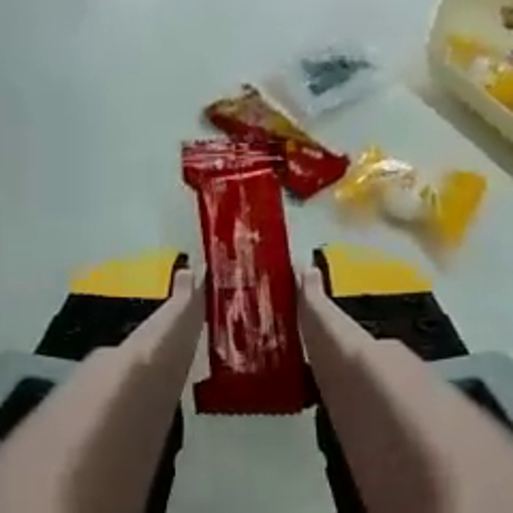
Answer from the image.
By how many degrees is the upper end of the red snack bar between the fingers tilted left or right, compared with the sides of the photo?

6 degrees left

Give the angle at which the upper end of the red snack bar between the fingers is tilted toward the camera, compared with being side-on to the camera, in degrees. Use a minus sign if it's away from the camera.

-30

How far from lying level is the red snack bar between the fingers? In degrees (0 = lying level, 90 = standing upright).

5 degrees

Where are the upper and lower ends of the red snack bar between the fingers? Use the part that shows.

(234, 139) and (264, 417)

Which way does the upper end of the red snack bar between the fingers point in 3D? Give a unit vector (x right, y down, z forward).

[-0.10, -0.86, 0.50]

